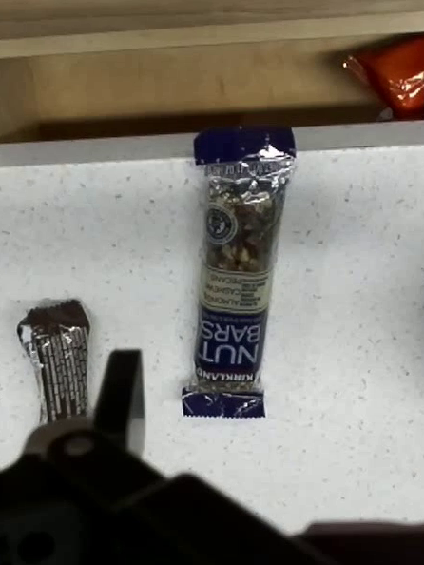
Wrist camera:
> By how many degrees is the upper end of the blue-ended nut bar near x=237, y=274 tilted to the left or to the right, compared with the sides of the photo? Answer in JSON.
{"direction": "right", "degrees": 7}
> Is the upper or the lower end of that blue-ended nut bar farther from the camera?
lower
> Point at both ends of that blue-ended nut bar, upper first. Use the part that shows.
x=255, y=126 and x=220, y=419
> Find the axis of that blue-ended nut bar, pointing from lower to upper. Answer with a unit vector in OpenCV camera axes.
x=0.09, y=-0.88, z=-0.46
